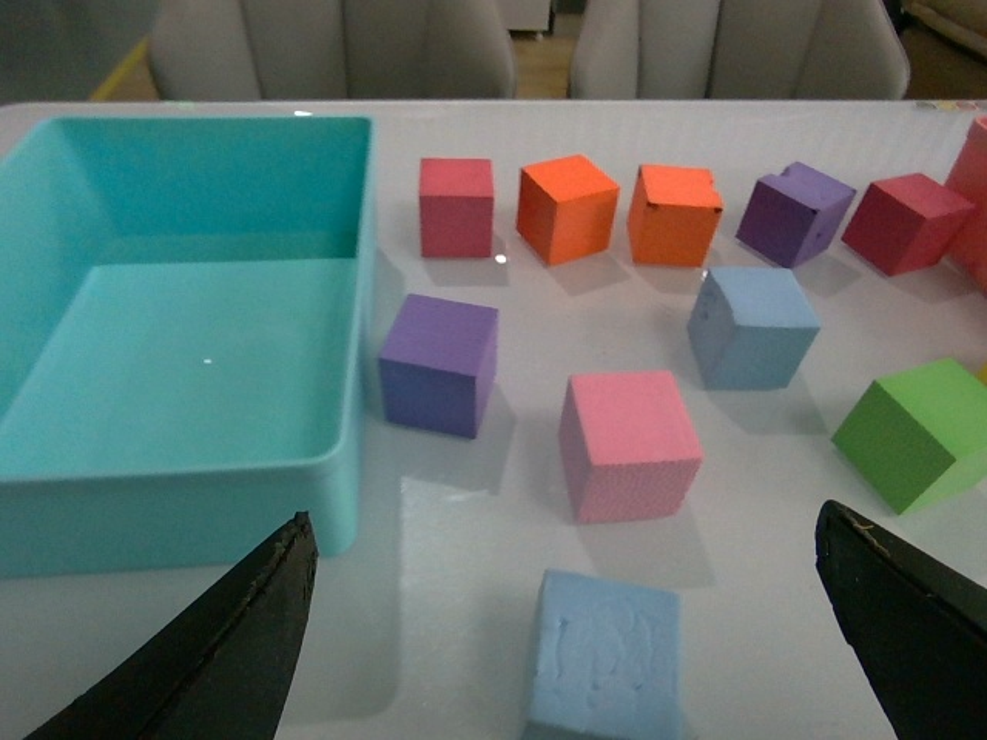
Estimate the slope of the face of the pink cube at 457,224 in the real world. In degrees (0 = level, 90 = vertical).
89 degrees

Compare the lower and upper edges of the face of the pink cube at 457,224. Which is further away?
The lower edge

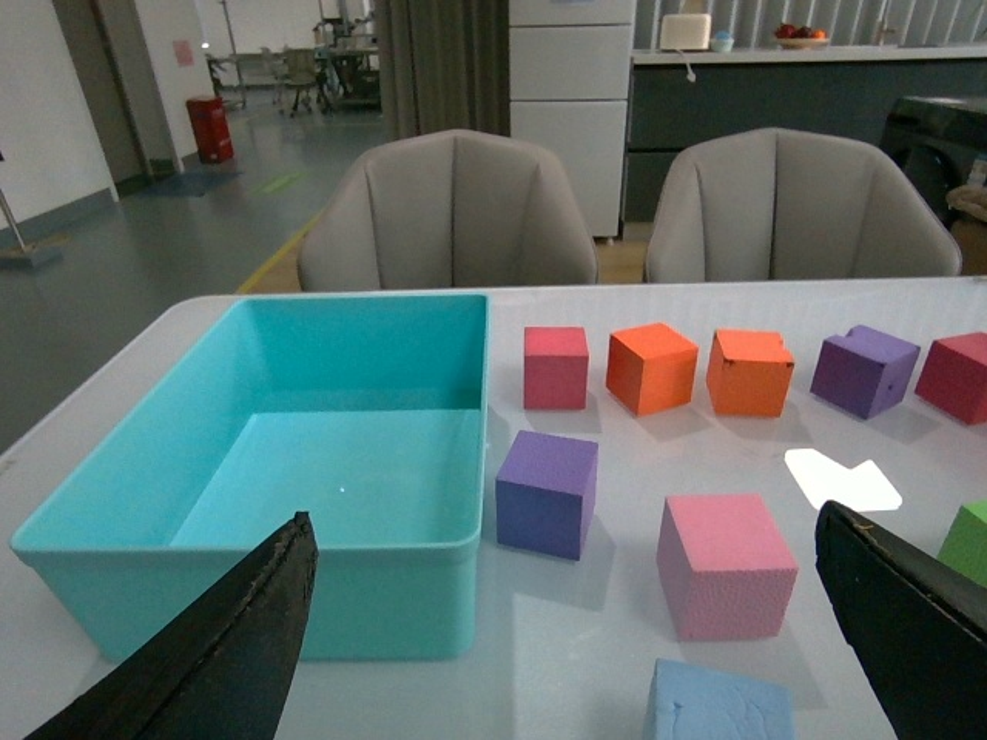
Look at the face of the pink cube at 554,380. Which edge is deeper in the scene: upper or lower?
The lower edge

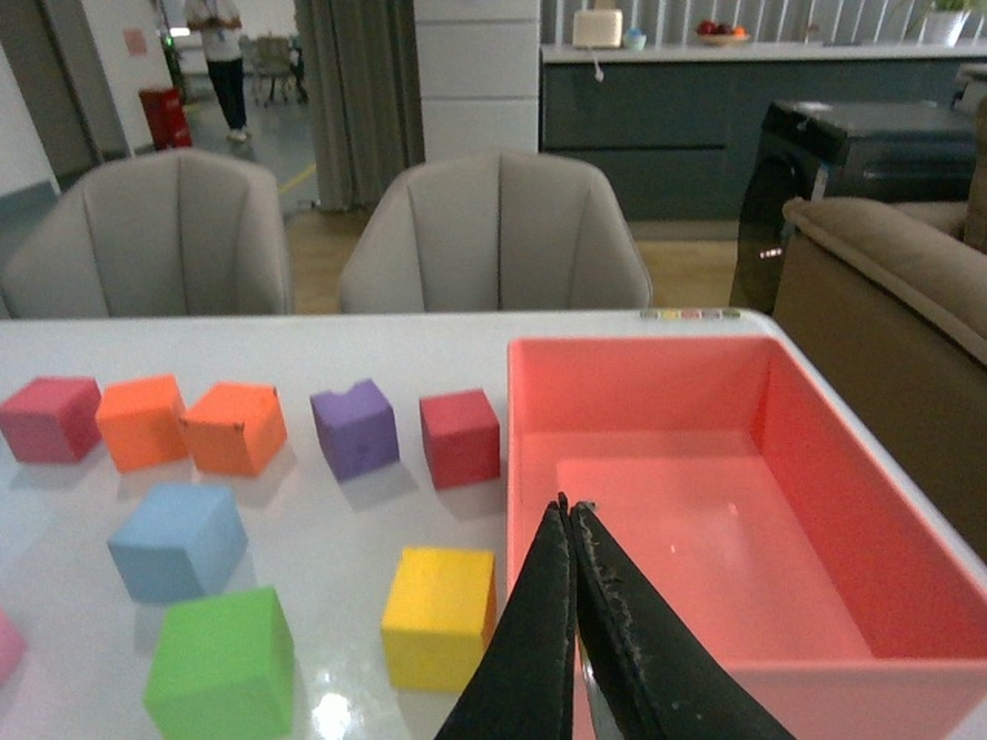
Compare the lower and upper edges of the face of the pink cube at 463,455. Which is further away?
The lower edge

